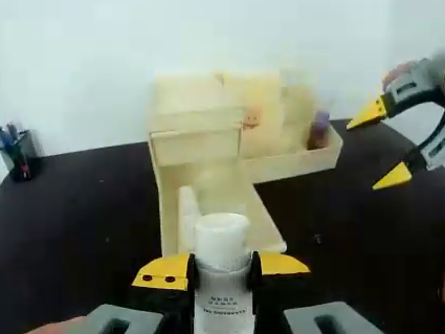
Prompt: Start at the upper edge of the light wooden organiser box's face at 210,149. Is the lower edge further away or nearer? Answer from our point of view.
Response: further away

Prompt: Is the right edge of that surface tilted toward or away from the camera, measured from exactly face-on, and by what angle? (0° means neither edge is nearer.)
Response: 12° away from the camera

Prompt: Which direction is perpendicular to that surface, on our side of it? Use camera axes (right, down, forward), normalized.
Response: (0.22, 0.58, -0.78)

